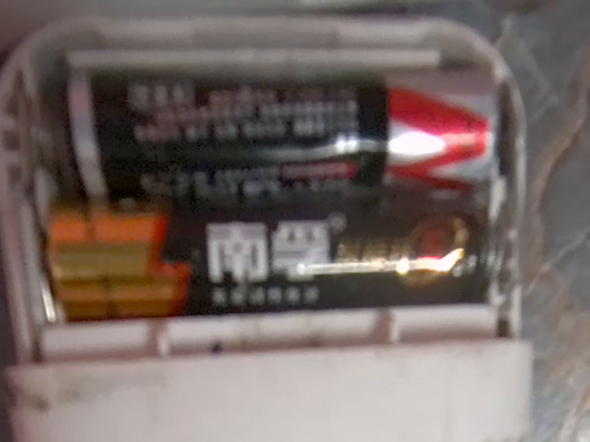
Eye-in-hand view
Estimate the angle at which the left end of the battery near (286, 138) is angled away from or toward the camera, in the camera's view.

7° toward

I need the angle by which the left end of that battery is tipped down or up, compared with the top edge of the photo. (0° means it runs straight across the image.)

2° down

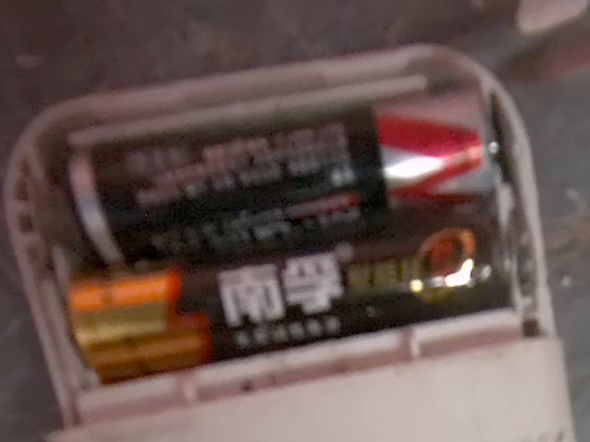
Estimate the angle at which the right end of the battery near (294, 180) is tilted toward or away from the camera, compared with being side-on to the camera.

3° toward

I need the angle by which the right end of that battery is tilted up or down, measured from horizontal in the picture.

13° up

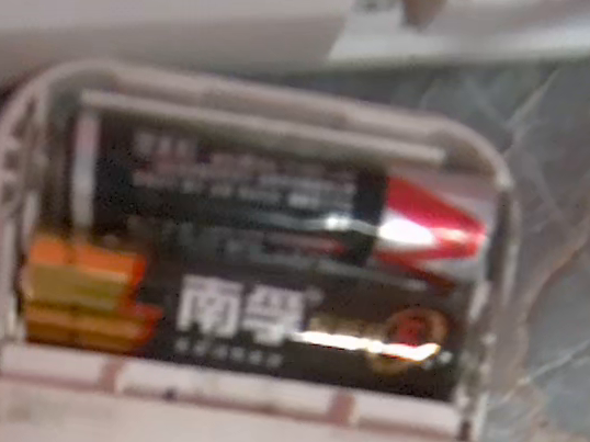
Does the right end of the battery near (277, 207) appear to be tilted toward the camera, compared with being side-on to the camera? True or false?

false

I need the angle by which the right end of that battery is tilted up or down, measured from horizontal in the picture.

10° down

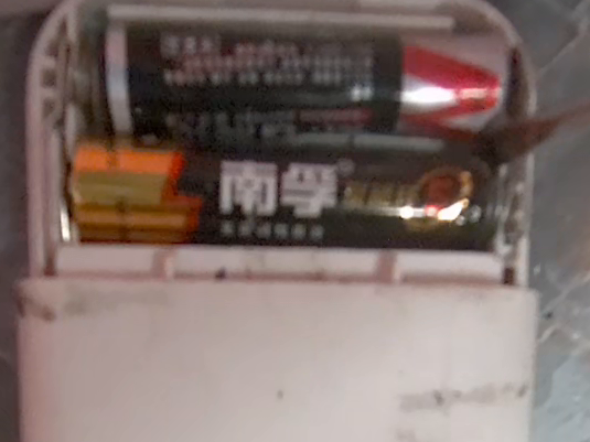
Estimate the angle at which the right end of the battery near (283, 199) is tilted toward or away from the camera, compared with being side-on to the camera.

3° away

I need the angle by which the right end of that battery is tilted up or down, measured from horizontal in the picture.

2° down

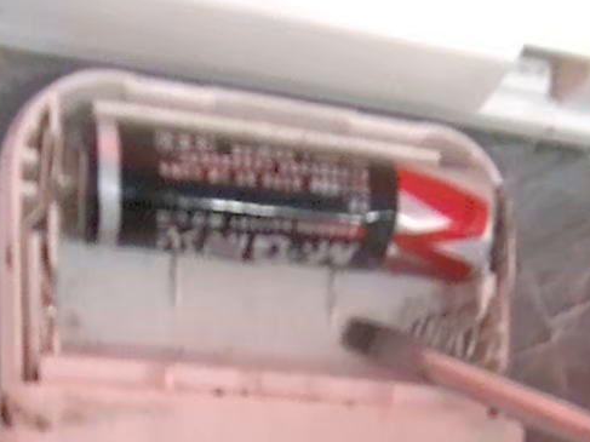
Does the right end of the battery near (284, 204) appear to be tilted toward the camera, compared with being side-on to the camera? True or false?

false

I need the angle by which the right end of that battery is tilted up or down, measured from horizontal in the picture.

8° down

